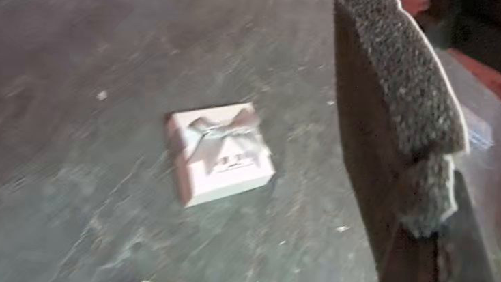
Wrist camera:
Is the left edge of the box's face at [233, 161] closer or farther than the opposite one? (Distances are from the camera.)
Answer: closer
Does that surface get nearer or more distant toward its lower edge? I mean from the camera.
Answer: nearer
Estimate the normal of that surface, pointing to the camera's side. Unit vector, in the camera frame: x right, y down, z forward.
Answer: (0.38, -0.47, -0.80)
